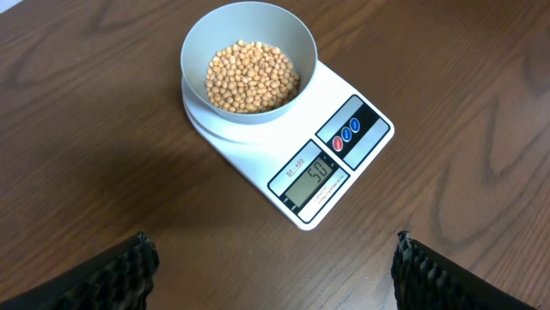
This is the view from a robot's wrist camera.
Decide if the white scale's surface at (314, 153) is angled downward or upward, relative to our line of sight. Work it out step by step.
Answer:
Normal (right, down, forward): x=0.10, y=-0.25, z=-0.96
Result: Up.
